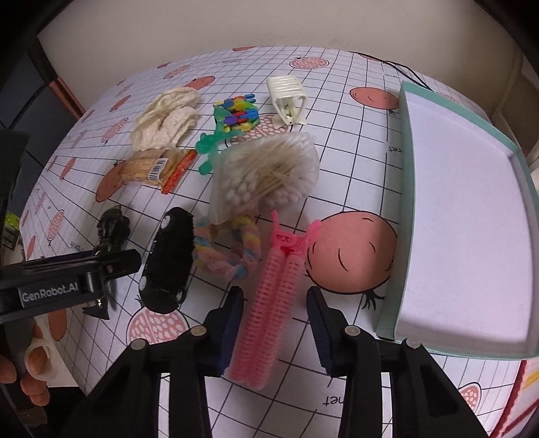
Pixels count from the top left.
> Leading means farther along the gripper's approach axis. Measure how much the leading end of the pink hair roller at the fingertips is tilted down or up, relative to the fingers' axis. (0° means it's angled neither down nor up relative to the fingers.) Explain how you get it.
Ends: upper 298,214; lower 245,386
Axis, lower to upper (right, down, forward): x=0.30, y=-0.88, z=0.37
Fingers: x=0.01, y=-0.17, z=0.99
Result: up by 58 degrees
